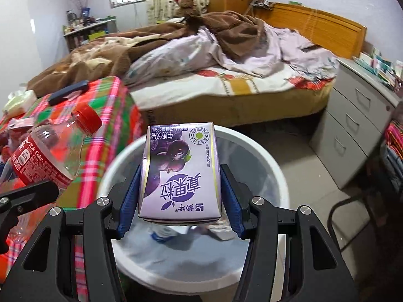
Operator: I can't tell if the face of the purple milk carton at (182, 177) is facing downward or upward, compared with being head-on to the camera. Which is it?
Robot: upward
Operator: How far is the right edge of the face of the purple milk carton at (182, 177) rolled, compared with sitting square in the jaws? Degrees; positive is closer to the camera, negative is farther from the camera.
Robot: 8
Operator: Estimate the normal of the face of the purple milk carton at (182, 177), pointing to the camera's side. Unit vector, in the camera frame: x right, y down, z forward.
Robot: [-0.02, -0.49, -0.87]
